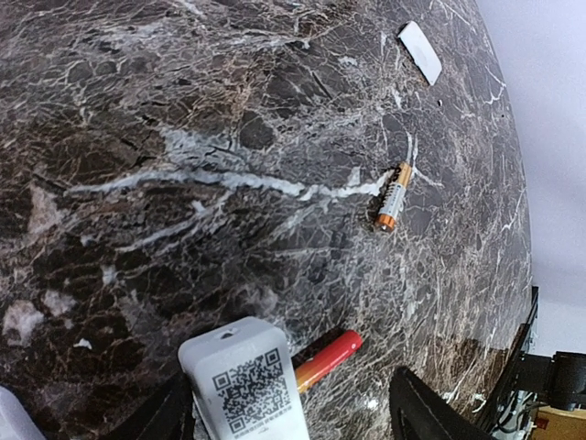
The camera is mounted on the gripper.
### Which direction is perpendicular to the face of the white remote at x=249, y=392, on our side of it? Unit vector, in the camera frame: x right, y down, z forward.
[0.59, -0.06, -0.81]

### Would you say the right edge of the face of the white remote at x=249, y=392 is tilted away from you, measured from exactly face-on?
yes

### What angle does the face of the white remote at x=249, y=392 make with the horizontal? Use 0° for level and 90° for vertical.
2 deg

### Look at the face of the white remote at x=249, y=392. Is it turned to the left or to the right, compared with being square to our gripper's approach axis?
to the right

